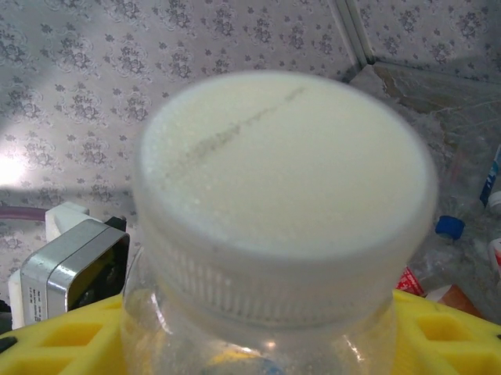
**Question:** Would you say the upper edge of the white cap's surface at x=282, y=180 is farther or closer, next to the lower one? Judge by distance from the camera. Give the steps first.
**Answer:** Normal (right, down, forward): (0.06, -0.56, -0.83)
Result: Farther

